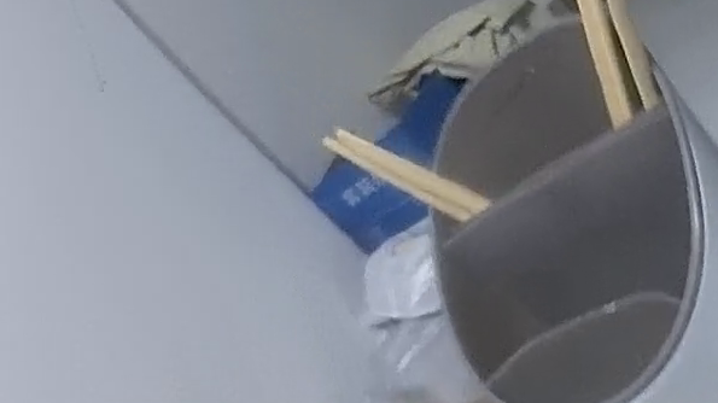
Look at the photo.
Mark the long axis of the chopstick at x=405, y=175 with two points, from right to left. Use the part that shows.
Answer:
x=483, y=215 and x=326, y=135
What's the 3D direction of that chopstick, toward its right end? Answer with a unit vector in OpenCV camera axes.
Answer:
[0.89, 0.45, -0.10]
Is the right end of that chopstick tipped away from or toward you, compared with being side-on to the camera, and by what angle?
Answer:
toward by 4 degrees
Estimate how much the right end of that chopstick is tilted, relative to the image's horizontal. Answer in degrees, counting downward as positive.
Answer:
27
